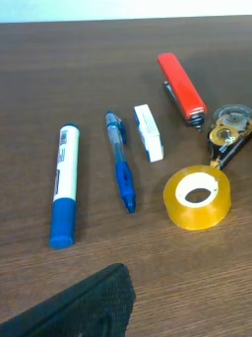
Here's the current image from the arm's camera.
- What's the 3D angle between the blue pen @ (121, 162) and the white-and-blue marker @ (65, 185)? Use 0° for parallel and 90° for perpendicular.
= 5°.
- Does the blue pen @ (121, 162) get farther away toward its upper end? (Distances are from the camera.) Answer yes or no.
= Yes.
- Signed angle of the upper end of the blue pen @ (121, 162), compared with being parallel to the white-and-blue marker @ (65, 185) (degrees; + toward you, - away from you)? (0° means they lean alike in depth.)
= -3
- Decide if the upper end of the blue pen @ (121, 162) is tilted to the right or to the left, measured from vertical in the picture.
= To the left.
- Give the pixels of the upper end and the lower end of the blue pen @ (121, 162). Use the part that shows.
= (112, 111) and (130, 212)
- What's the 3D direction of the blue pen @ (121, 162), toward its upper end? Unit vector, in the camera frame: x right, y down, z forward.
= x=-0.12, y=-0.66, z=0.74
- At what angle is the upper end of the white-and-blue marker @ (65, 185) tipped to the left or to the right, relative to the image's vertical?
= To the right by 5°.
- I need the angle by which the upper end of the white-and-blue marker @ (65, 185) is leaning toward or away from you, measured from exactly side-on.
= Away from me by 43°.
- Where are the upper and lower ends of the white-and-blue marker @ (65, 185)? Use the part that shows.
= (70, 123) and (60, 248)
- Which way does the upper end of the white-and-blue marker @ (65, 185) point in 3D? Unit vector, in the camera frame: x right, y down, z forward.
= x=-0.05, y=-0.71, z=0.70
